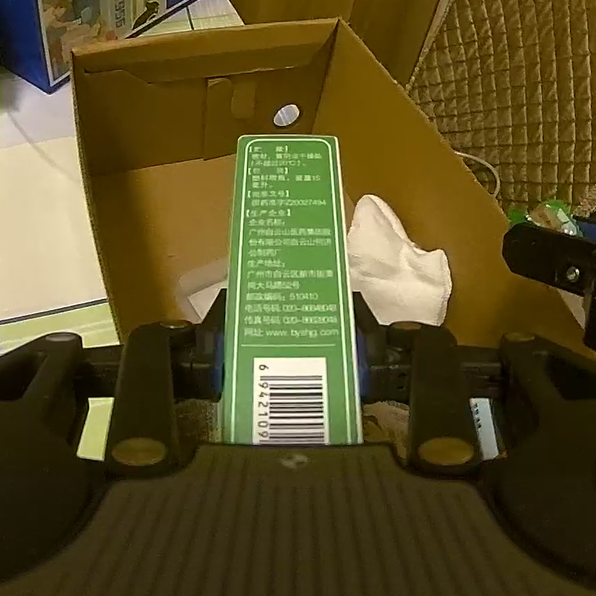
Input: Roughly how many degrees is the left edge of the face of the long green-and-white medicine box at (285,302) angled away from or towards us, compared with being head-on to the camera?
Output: 1° away from us
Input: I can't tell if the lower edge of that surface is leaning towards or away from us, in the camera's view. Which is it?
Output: towards us
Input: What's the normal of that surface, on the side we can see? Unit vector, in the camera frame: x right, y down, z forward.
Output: x=0.01, y=-0.46, z=-0.89
